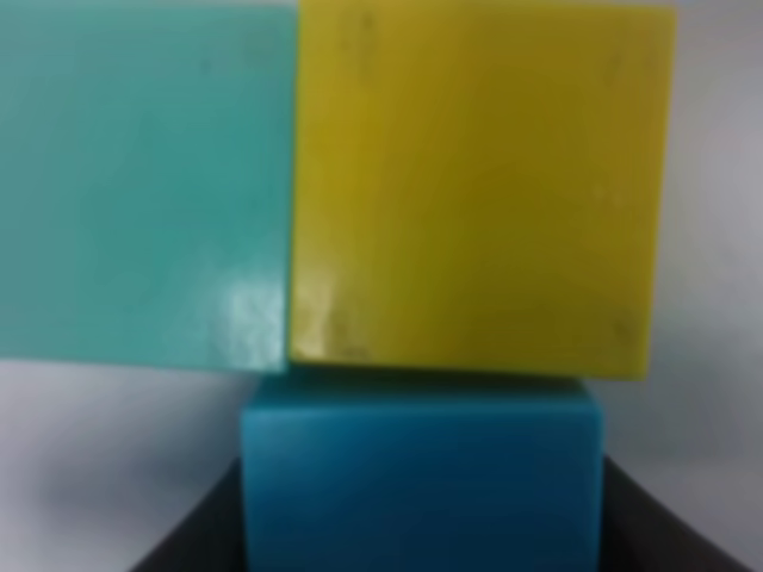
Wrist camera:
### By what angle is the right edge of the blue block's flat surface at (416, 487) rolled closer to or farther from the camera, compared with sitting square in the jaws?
1 degree closer to the camera

